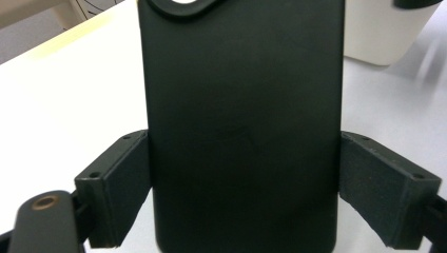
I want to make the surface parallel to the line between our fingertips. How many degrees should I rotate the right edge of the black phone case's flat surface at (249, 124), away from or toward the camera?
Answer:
Turn it away from the camera by 1 deg
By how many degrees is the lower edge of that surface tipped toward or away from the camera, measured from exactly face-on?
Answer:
Away from the camera by 2 deg
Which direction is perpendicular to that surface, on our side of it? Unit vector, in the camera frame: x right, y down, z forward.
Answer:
x=-0.02, y=0.05, z=-1.00
